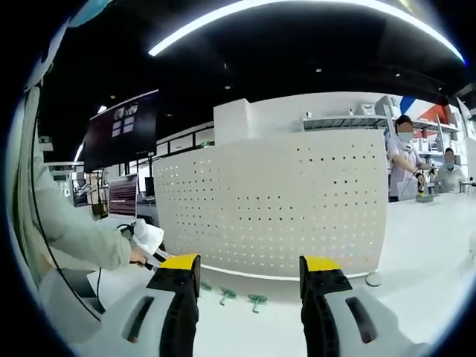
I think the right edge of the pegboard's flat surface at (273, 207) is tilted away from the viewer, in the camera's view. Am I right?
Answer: nope
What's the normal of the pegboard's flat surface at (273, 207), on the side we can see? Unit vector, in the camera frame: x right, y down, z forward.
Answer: (-0.41, 0.05, -0.91)
